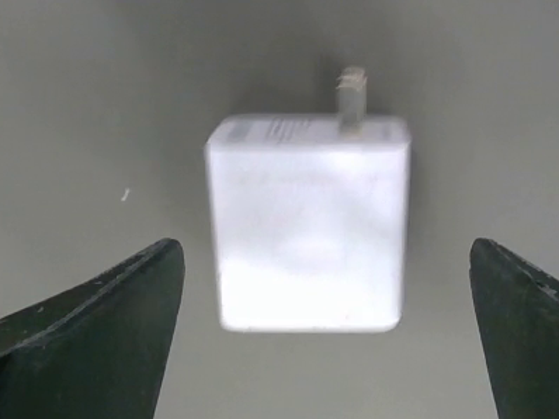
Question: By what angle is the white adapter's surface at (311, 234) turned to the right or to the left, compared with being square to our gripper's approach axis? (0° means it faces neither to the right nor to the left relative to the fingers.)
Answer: 4 degrees left.

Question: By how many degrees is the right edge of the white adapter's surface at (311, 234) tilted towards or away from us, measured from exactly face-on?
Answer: 6 degrees towards.

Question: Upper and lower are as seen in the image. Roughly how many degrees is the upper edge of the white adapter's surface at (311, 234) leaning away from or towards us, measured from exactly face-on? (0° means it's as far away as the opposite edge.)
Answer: 25 degrees towards.

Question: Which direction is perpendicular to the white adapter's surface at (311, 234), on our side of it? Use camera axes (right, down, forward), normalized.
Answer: x=-0.15, y=0.38, z=-0.92

